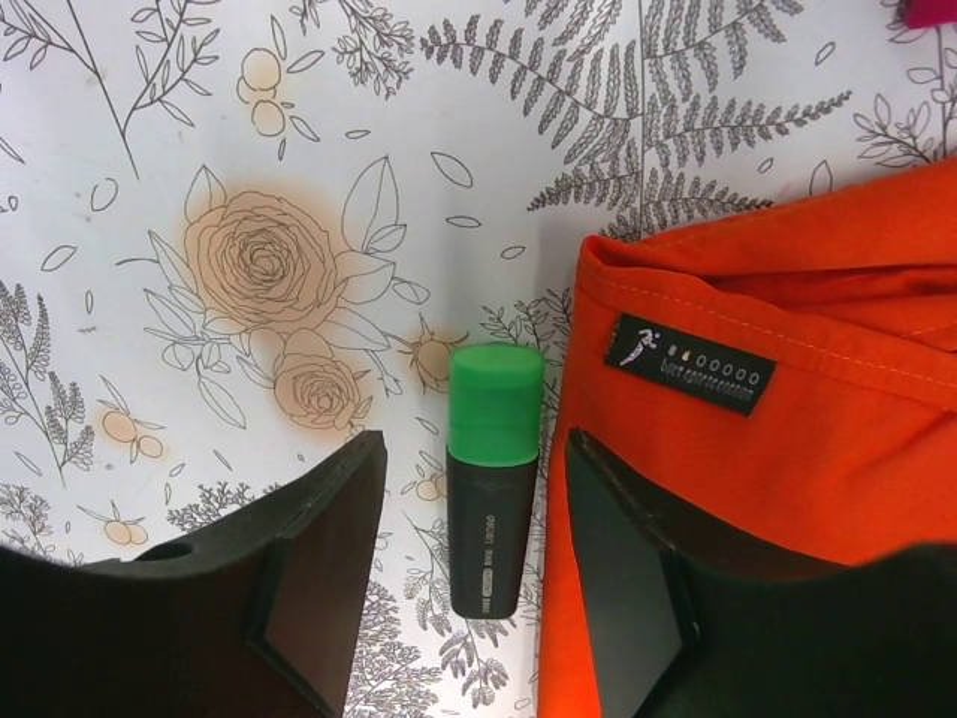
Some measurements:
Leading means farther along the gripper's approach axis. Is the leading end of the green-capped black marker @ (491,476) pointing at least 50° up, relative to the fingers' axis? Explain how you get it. Ends: upper (500,344); lower (481,618)
Axis, lower to upper (right, down, forward): x=0.04, y=-0.87, z=-0.50
Fingers: x=0.01, y=-0.76, z=0.65
Result: Yes
